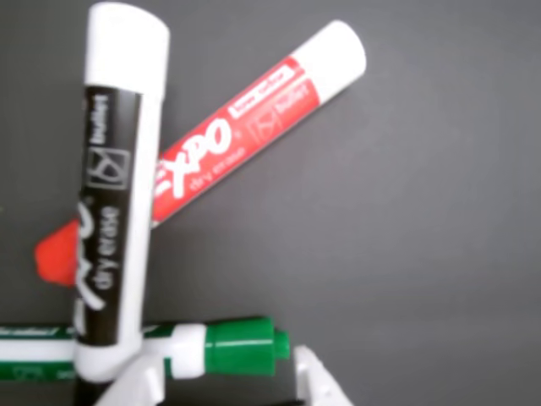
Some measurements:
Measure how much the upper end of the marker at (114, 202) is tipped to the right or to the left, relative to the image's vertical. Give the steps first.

Ends: upper (125, 4); lower (107, 402)
Result: to the right by 3°

